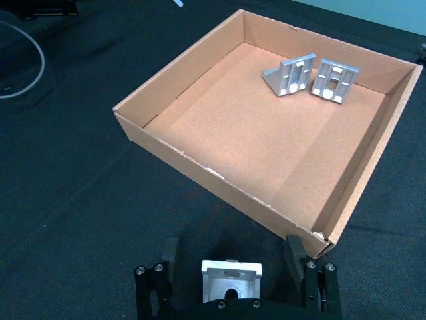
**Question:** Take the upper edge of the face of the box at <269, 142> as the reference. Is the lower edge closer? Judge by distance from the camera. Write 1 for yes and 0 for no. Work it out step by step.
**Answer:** Normal (right, down, forward): x=-0.05, y=-0.55, z=-0.83
Result: 1

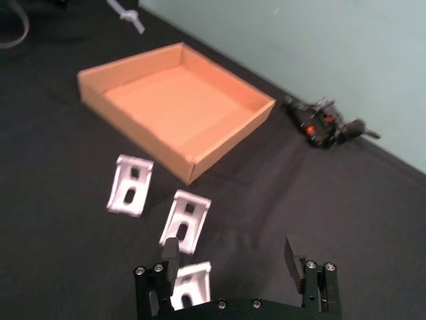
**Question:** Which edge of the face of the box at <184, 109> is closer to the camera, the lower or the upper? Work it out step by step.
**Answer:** Normal (right, down, forward): x=0.26, y=-0.65, z=-0.71
Result: Lower

